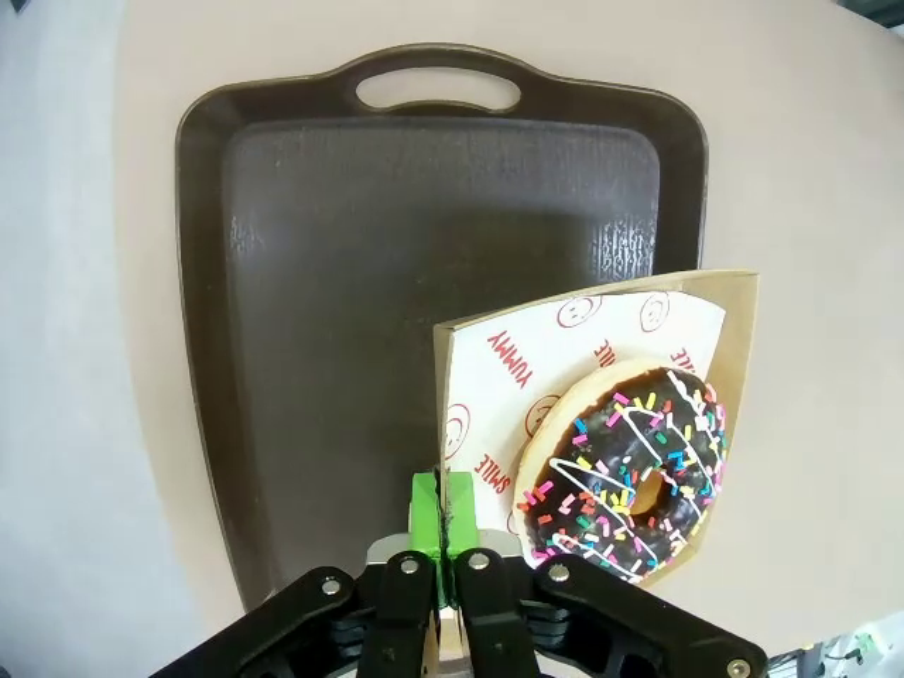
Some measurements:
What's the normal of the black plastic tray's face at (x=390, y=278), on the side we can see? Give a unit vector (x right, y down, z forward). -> [-0.02, 0.28, -0.96]
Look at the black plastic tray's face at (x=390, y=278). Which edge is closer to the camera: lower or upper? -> Upper
